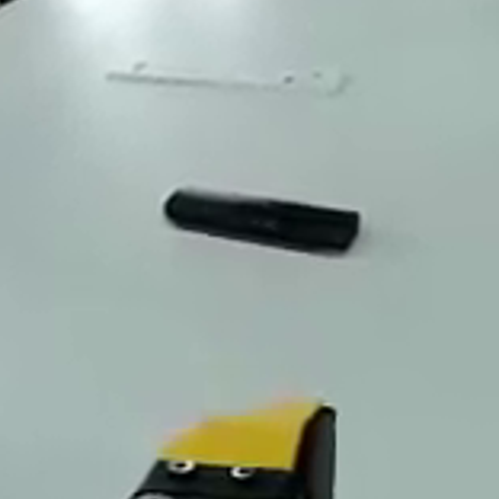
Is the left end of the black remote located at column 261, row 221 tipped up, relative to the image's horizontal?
Yep
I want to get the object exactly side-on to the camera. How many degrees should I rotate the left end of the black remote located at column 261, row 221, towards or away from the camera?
Turn it 26 degrees towards the camera
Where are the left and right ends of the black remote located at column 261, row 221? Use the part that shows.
column 164, row 205 and column 358, row 235
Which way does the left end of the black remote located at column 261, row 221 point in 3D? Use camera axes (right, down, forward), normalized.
(-0.89, -0.13, 0.44)
